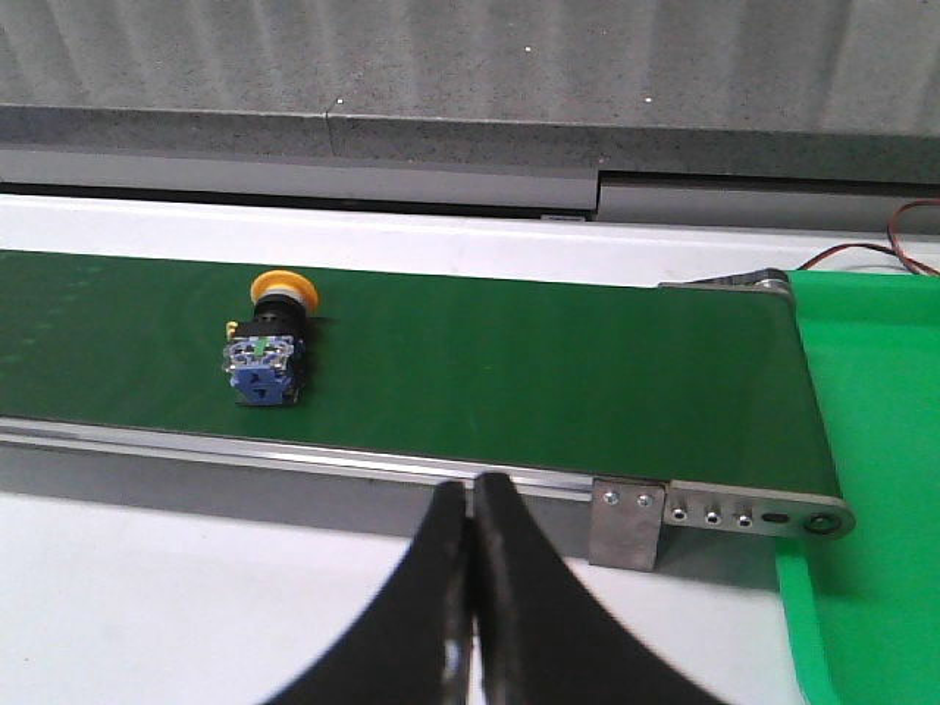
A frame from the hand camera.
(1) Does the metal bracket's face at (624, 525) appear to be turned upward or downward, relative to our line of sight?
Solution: down
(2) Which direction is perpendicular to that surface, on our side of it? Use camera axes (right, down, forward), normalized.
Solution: [-0.17, 0.67, -0.72]
